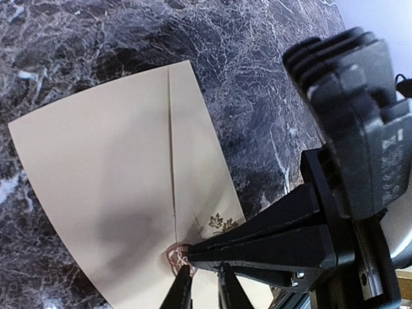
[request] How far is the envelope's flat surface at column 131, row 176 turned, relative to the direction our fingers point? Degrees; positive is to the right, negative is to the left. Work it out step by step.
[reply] Normal (right, down, forward): (0.60, -0.05, -0.80)
Fingers: (-0.02, -0.40, 0.92)
Result: 39
